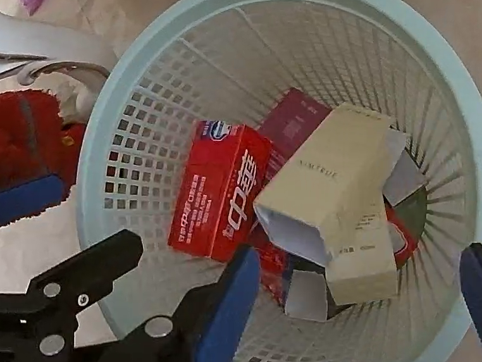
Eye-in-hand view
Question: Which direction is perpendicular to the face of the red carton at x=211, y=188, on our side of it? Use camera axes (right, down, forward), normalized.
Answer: x=-0.47, y=-0.16, z=-0.87

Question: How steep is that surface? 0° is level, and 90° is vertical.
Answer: 5 degrees

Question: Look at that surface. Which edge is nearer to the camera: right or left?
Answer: right

